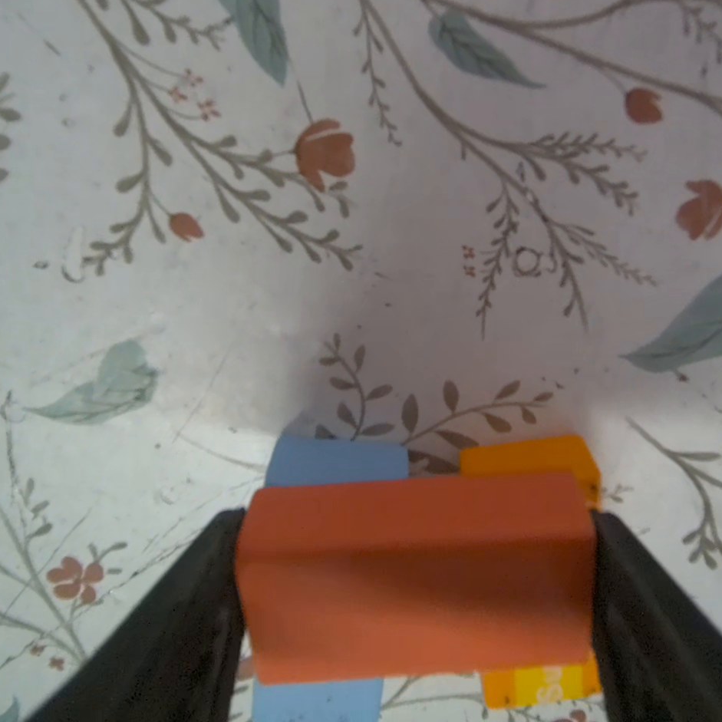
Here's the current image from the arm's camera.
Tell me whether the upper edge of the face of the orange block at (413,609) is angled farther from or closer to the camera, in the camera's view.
closer to the camera
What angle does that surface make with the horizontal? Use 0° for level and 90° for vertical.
1°
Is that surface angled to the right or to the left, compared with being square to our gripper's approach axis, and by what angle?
to the right by 2°
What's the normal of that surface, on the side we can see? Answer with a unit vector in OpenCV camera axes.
x=-0.06, y=0.46, z=-0.89
